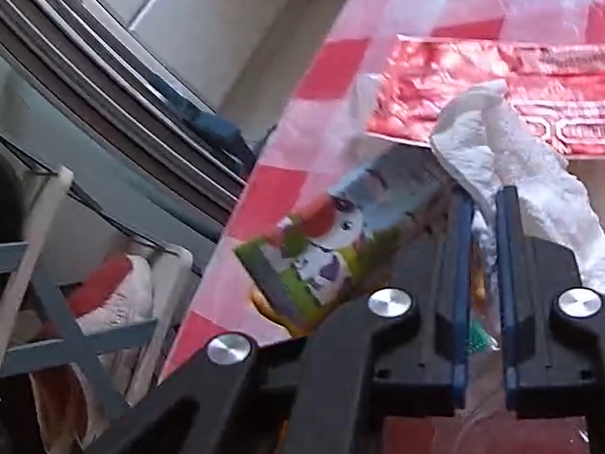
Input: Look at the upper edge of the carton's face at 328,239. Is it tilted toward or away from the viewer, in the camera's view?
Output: away from the viewer
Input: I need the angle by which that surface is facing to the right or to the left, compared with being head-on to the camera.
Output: 18 degrees to the left
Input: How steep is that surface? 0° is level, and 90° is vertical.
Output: 28 degrees
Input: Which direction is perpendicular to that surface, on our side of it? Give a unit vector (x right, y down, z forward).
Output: [-0.34, -0.24, -0.91]
